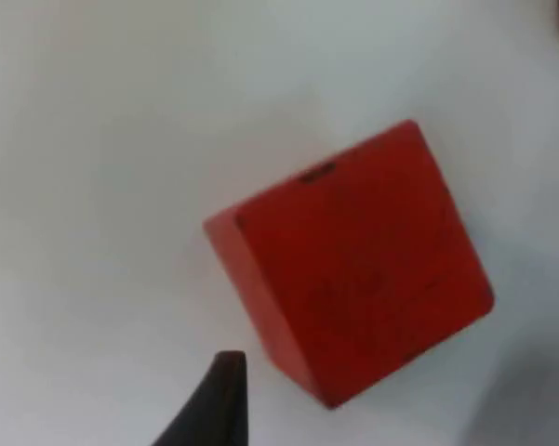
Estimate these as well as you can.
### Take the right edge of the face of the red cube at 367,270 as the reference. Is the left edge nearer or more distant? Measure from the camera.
Nearer

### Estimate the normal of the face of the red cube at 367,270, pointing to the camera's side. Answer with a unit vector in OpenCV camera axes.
x=0.27, y=-0.05, z=-0.96

